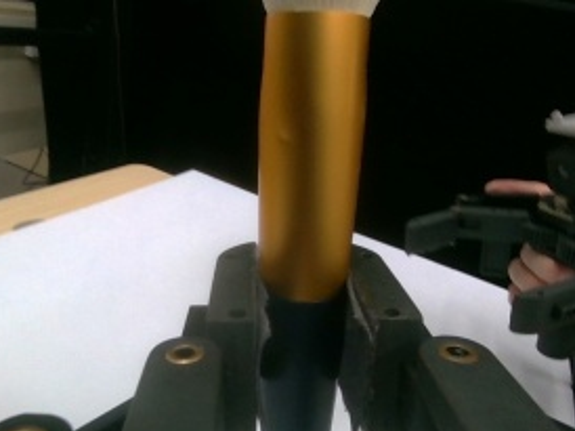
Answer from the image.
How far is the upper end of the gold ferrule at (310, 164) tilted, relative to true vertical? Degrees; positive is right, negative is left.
-12
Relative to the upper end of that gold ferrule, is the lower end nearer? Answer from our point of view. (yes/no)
no
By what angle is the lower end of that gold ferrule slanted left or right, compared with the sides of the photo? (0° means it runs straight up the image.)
left by 3 degrees
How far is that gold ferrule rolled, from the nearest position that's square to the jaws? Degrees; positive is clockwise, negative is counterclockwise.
0
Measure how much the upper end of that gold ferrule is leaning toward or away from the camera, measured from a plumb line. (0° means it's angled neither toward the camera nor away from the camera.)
away by 6 degrees
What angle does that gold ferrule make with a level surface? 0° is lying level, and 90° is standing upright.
77 degrees
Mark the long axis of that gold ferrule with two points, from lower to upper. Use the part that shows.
(304, 301) and (317, 11)
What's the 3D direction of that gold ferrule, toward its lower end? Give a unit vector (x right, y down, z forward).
x=-0.02, y=0.96, z=0.29
